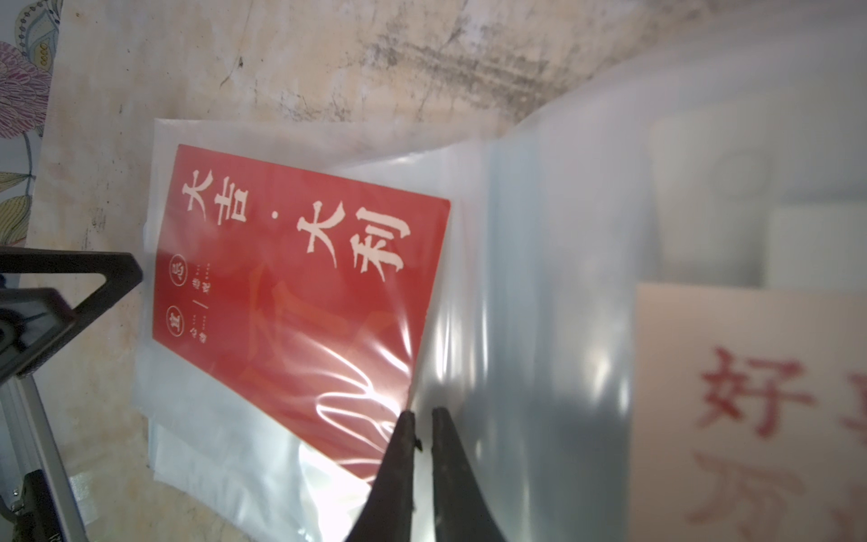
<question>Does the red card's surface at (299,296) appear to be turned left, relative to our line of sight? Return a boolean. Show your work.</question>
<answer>Normal (right, down, forward): (-0.35, 0.04, -0.94)
Result: true</answer>
